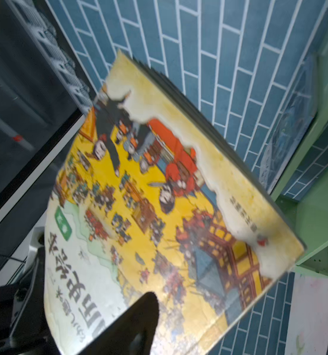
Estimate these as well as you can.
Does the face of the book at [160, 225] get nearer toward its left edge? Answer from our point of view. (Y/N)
N
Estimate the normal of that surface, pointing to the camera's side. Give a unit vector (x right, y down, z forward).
[-0.75, -0.02, -0.66]
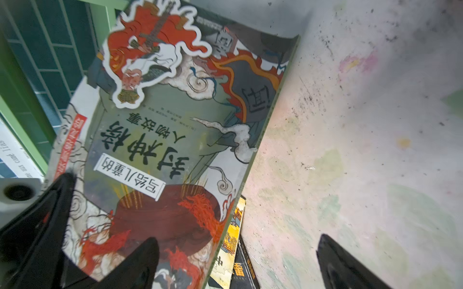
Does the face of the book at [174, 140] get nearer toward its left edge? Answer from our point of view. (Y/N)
N
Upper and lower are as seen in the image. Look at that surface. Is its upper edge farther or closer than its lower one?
farther
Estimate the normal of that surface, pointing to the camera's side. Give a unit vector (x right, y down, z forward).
[-0.11, -0.19, -0.97]
